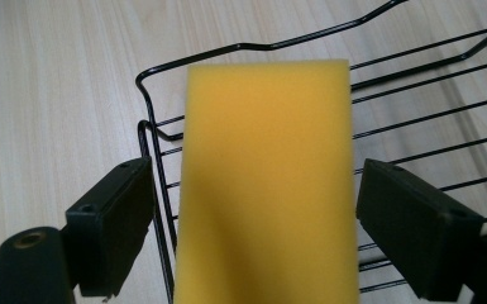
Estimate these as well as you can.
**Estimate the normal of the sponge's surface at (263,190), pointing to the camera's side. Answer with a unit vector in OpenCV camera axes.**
x=-0.04, y=-0.22, z=-0.97

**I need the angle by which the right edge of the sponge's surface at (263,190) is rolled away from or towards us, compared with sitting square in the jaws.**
6 degrees towards us

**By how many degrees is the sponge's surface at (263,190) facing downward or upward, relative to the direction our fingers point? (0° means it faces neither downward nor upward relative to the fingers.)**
31 degrees upward

